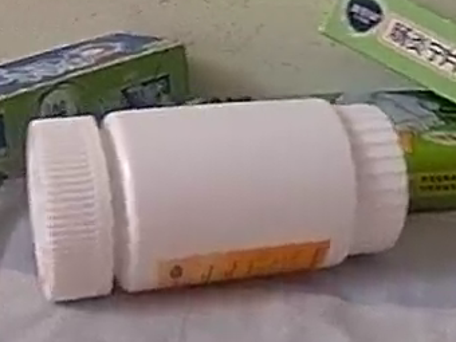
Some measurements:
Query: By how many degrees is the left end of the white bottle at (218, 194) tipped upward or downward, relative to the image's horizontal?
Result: 5 degrees down
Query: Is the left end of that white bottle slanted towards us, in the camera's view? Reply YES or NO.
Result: YES
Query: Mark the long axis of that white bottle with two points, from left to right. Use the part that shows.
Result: (30, 213) and (407, 179)
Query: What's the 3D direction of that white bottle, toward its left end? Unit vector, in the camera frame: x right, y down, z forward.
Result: [-0.96, 0.07, -0.27]
